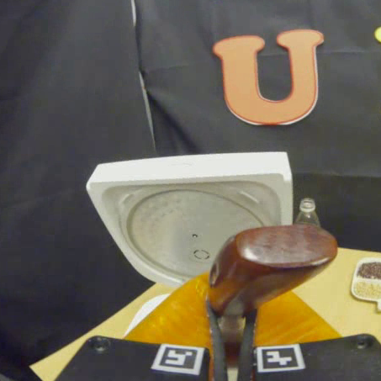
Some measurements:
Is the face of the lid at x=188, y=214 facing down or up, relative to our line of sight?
down

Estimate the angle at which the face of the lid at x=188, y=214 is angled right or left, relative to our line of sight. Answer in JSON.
{"direction": "left", "degrees": 12}

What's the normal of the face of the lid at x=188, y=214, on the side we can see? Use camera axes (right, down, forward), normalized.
x=-0.16, y=0.54, z=-0.82

